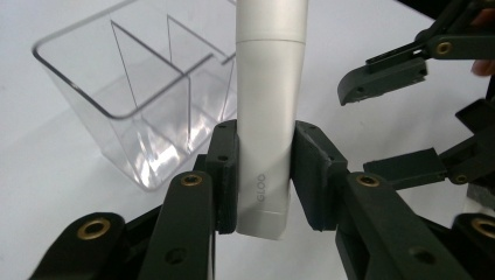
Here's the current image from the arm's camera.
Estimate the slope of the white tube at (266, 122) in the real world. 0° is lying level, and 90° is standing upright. 45°.
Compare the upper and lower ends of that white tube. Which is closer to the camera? Upper.
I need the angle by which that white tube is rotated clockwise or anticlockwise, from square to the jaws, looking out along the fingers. 1° clockwise.
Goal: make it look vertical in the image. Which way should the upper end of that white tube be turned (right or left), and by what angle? Turn it 2° left.
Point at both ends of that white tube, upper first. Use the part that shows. (271, 0) and (261, 238)
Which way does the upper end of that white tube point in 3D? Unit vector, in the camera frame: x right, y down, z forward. (0.02, -0.96, -0.29)
